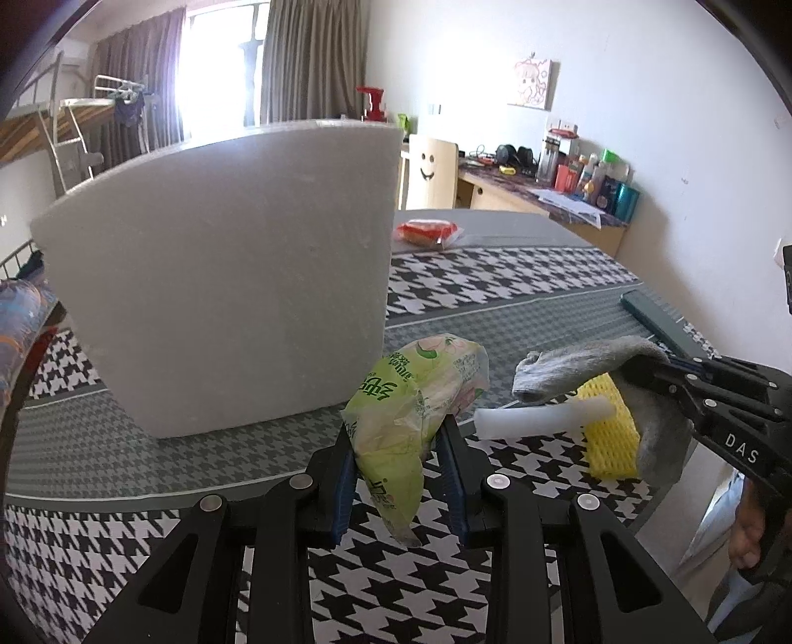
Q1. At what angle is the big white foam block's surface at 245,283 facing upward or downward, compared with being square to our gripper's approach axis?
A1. Downward by 30°.

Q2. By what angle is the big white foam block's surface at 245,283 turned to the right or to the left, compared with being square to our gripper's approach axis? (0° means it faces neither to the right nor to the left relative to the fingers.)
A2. To the right by 25°.

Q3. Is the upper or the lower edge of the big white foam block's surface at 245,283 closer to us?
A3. The upper edge.

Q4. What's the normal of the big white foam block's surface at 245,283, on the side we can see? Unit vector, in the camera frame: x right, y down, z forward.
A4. (0.37, 0.61, -0.70)

